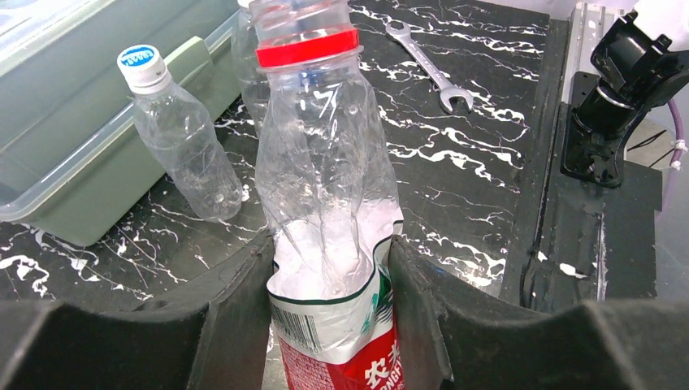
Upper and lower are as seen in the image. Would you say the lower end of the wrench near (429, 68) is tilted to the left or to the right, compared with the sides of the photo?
To the right
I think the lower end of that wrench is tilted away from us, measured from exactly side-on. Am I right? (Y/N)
N
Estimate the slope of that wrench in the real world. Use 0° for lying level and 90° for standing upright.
1°
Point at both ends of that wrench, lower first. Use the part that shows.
(467, 113) and (390, 20)
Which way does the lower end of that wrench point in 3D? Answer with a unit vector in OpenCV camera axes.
[0.38, 0.78, -0.49]
